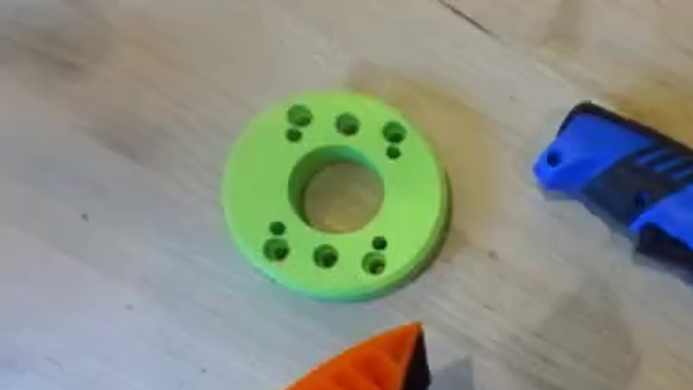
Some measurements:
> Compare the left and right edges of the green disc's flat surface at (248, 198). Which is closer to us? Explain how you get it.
Normal (right, down, forward): (-0.16, -0.30, -0.94)
Result: Right
